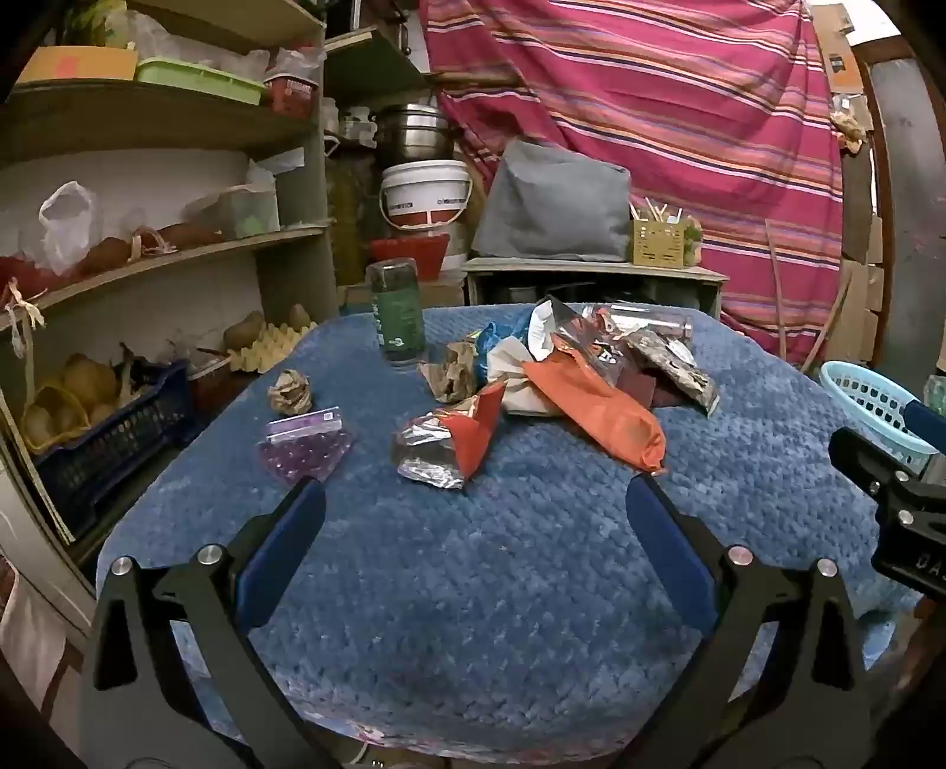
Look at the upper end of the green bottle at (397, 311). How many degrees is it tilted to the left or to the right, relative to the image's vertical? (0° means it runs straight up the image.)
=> 7° to the left
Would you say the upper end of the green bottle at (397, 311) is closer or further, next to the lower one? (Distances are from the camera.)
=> Closer
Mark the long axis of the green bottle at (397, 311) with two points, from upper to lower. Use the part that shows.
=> (391, 259) and (404, 364)
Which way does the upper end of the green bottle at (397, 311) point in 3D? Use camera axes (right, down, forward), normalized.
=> [-0.06, -0.89, -0.44]
